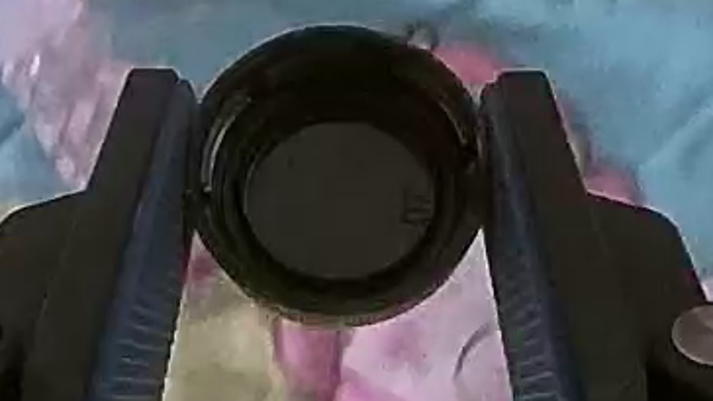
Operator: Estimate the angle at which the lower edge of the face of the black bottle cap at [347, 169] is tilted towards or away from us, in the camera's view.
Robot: towards us by 1 deg
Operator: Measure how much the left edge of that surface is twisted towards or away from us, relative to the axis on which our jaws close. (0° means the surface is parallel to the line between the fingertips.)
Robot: away from us by 6 deg
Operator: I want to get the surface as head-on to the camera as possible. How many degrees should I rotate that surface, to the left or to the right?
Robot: turn it to the right by 6 deg
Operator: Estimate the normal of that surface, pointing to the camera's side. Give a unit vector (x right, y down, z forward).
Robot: (-0.10, 0.00, -1.00)
